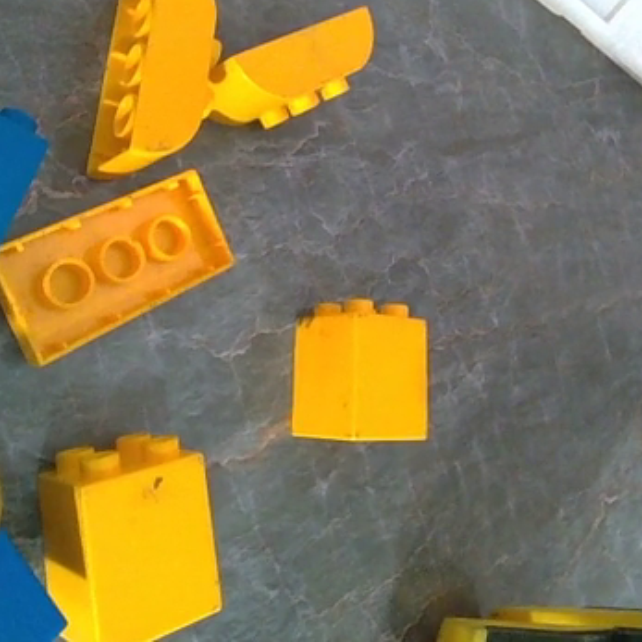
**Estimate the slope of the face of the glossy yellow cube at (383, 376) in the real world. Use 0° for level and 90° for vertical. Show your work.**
Normal (right, down, forward): [0.59, -0.07, -0.81]
Up: [0.62, -0.06, -0.78]
Result: 2 degrees

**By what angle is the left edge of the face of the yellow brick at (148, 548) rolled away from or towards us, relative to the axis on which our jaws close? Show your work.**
Normal (right, down, forward): [0.60, -0.05, -0.80]
Line between the fingertips: [1.00, -0.01, -0.05]
Result: 40 degrees towards

